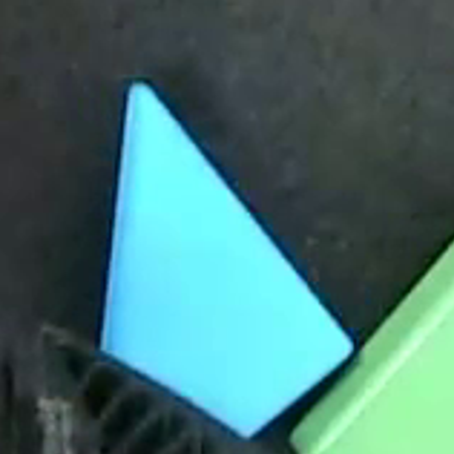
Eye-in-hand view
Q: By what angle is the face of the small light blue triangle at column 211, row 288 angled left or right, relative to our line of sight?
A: right by 8 degrees
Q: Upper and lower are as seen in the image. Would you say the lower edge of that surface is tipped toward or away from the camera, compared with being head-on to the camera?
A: away
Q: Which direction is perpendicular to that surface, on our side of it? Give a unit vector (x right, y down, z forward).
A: [0.15, 0.15, -0.98]
